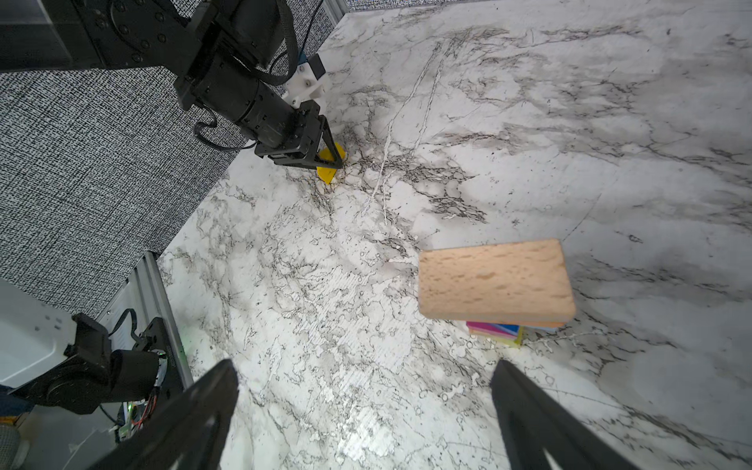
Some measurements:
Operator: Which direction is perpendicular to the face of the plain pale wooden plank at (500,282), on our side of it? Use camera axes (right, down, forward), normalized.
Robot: x=-0.42, y=-0.41, z=-0.81
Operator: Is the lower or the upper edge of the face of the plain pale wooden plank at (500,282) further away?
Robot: Upper
